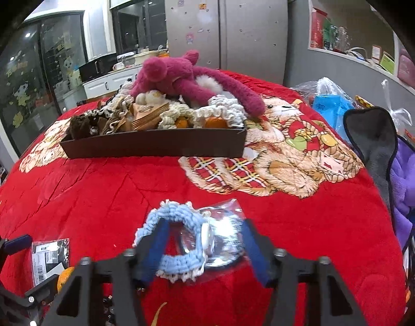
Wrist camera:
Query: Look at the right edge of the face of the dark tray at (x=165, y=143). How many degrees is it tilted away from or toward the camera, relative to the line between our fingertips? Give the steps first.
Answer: Normal (right, down, forward): x=-0.08, y=0.68, z=-0.73
Line between the fingertips: x=1.00, y=0.00, z=0.02
Result: 5 deg toward
